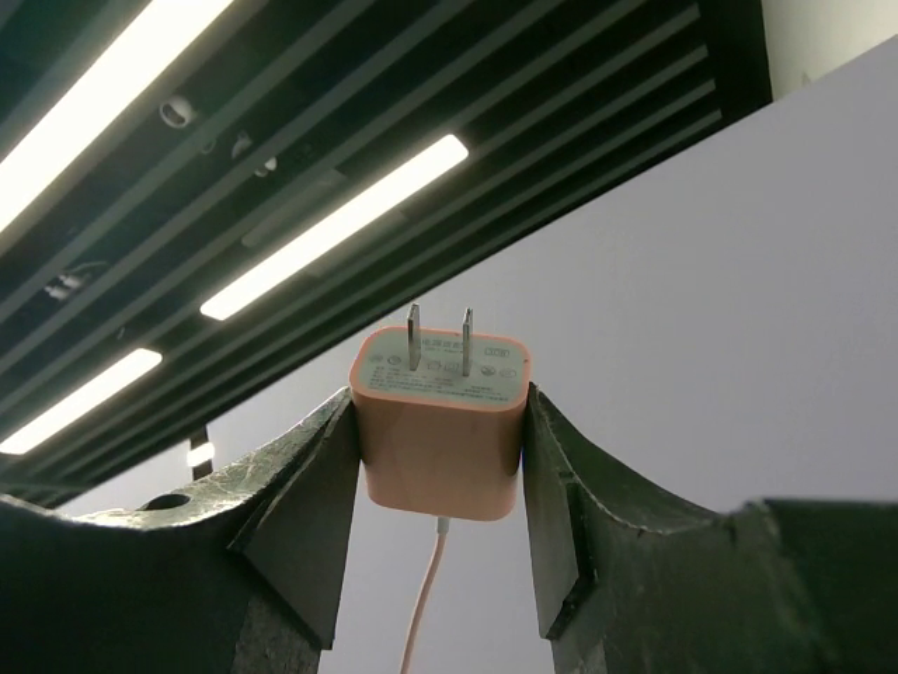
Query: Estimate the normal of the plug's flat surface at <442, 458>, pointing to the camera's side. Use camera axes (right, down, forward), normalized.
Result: [-0.14, 0.64, -0.75]
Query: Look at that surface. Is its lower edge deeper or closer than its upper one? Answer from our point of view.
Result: deeper
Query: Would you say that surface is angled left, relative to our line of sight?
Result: yes
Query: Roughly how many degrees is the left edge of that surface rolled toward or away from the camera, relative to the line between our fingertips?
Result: 7 deg away
